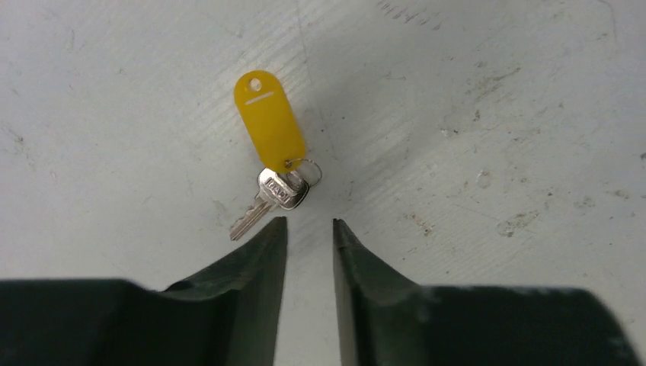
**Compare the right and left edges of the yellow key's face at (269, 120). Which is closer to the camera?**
Right

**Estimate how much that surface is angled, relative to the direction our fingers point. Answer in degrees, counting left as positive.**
5

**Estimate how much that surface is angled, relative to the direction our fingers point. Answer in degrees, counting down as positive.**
-38

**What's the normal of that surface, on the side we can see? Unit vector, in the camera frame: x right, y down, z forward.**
x=-0.07, y=0.21, z=-0.97

